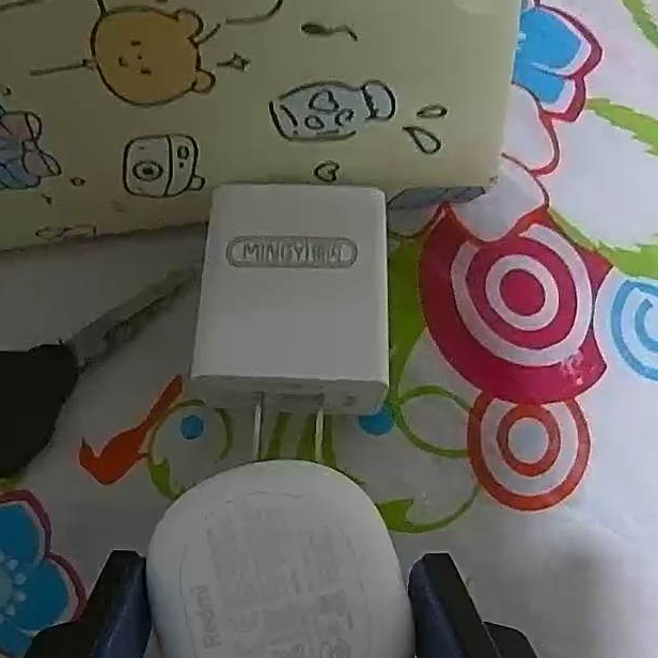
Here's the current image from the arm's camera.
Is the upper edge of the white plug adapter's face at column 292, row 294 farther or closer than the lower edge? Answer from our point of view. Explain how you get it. Normal (right, down, forward): (0.03, -0.35, -0.93)
Result: Farther
